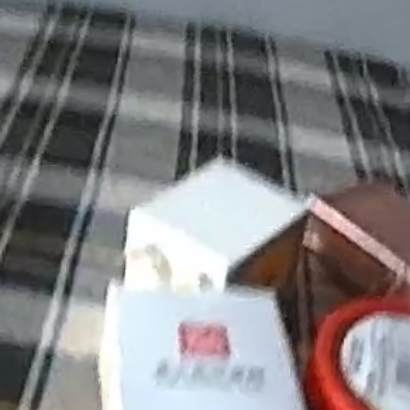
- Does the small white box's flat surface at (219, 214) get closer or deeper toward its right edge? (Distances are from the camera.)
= deeper
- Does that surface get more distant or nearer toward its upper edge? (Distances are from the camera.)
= more distant
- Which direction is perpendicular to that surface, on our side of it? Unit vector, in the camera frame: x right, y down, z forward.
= [0.12, -0.80, -0.58]
